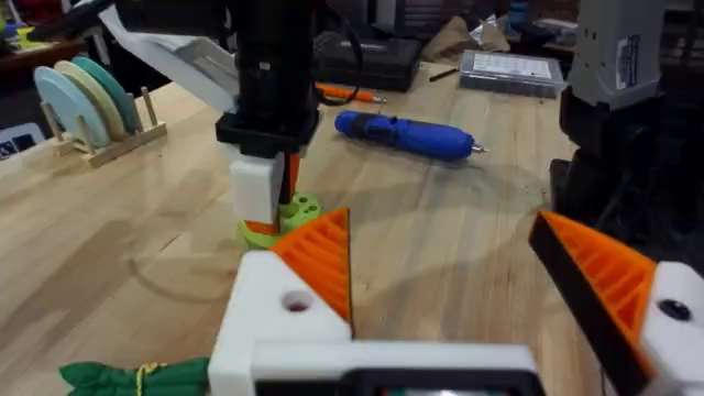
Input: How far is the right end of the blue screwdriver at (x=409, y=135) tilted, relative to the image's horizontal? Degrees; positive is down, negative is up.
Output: 12
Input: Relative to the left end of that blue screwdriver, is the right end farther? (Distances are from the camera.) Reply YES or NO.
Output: NO
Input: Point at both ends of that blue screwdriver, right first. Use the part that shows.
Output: (x=486, y=151) and (x=335, y=120)
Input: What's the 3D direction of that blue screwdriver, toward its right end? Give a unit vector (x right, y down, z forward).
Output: (0.90, 0.26, -0.35)
